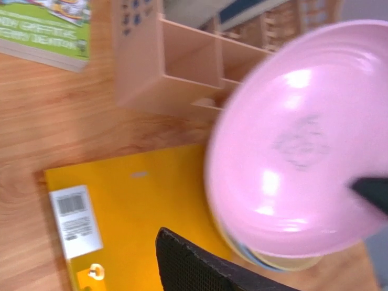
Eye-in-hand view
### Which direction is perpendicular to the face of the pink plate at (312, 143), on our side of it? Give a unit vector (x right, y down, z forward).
(0.27, 0.21, -0.94)

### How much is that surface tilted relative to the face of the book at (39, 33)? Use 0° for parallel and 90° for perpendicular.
39 degrees

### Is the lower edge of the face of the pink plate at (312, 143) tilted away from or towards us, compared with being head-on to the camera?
Away

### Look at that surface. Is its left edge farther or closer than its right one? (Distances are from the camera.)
Closer

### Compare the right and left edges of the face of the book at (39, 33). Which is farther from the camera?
Right

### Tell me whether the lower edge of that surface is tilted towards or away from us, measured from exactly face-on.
Towards

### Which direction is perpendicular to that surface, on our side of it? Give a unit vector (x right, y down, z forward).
(0.68, -0.24, -0.69)

